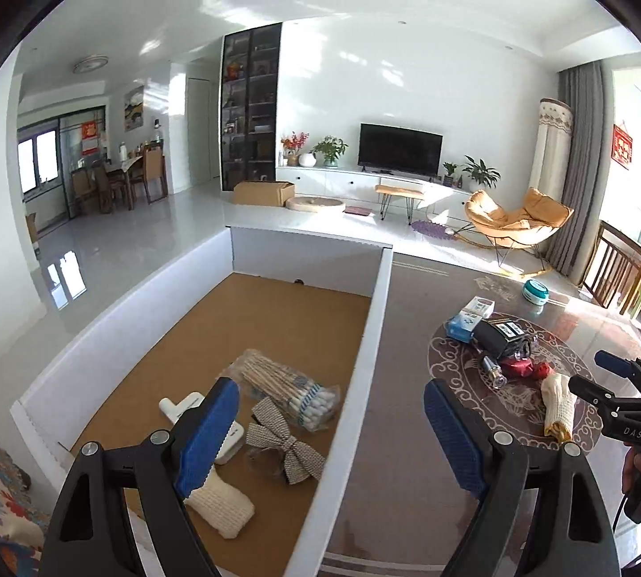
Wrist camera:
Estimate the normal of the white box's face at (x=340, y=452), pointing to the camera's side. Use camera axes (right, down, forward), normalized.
x=0.11, y=-0.81, z=-0.57
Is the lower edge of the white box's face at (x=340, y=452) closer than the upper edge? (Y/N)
Y
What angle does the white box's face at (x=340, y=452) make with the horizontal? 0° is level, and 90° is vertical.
5 degrees
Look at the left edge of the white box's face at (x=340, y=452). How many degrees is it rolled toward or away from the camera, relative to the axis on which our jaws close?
Toward by 7 degrees
